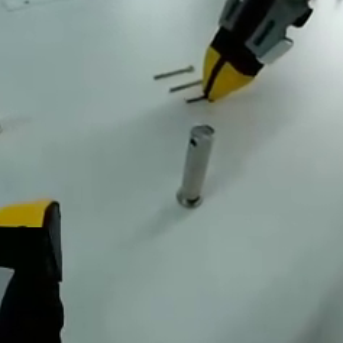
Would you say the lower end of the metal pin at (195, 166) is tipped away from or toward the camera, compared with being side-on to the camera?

away from the camera

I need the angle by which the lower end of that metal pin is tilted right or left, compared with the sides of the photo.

12° left

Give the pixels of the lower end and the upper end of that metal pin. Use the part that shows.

(186, 207) and (204, 124)

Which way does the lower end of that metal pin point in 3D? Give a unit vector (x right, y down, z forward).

(-0.09, 0.65, 0.76)

